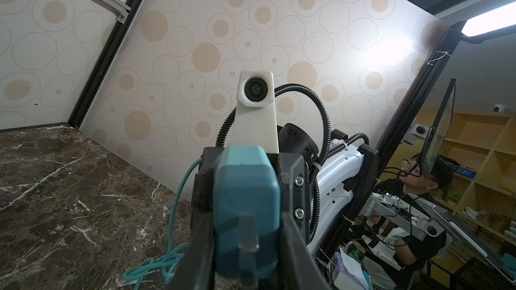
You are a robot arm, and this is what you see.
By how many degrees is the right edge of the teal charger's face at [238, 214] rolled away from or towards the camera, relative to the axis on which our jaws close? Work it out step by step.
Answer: Normal (right, down, forward): [0.04, 0.11, -0.99]
Line between the fingertips: [1.00, -0.01, 0.07]
Result: Towards by 2°
